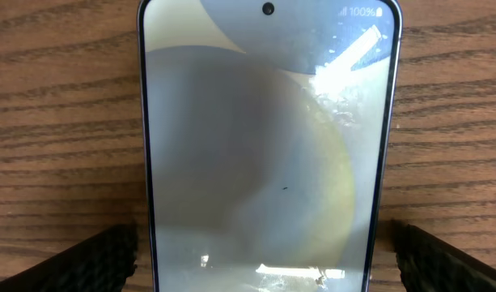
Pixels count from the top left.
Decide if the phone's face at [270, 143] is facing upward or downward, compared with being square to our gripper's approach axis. up
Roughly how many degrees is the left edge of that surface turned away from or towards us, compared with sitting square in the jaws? 1 degree away
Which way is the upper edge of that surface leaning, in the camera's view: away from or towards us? towards
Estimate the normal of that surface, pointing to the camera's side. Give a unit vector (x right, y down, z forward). (-0.05, 0.21, -0.98)
